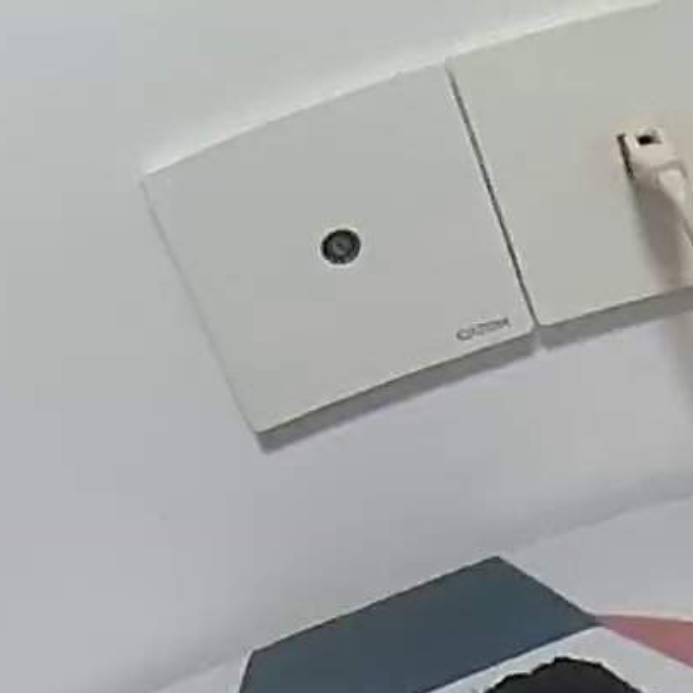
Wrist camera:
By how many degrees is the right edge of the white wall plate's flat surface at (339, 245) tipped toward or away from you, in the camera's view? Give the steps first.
Normal (right, down, forward): x=-0.07, y=0.17, z=-0.98
Result: 4° toward me
